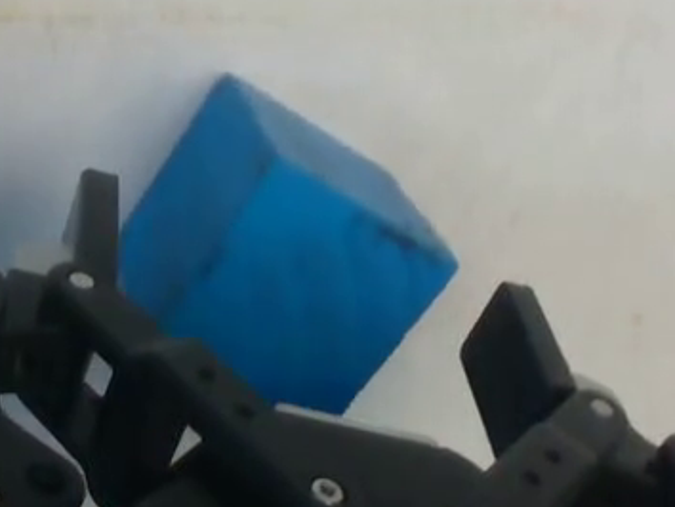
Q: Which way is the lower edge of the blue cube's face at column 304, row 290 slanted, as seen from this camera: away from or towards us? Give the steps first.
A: Normal (right, down, forward): (0.29, 0.42, -0.86)
Result: Away.
